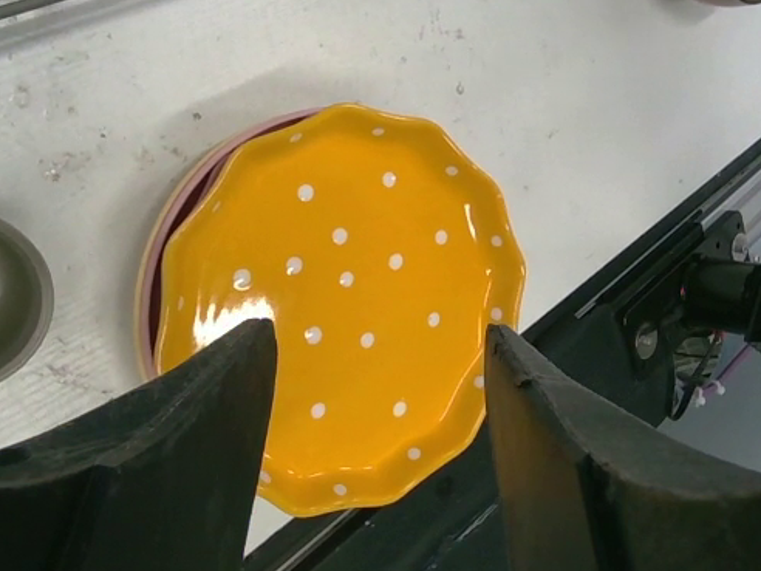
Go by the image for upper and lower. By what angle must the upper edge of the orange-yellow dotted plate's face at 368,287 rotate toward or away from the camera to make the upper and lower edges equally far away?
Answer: Turn it away from the camera by 10°
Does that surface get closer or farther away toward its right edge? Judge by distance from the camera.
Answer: Farther away
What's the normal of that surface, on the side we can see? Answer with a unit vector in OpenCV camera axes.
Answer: [0.49, 0.15, -0.86]
